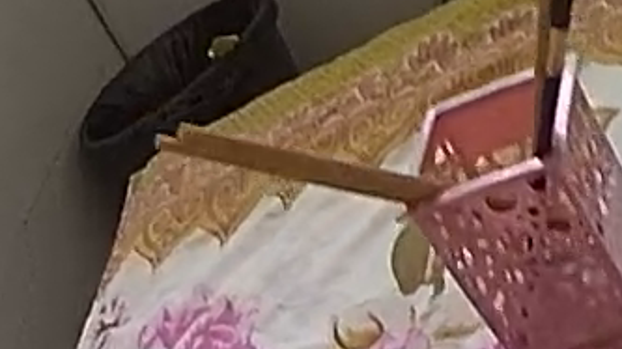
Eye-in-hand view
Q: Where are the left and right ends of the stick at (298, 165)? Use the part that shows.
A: (161, 134) and (438, 196)
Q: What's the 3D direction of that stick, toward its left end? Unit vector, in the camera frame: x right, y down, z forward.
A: (-0.86, -0.18, -0.47)
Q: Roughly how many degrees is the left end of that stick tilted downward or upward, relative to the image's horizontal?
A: upward by 13°
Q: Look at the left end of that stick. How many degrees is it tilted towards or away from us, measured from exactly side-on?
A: towards us by 28°
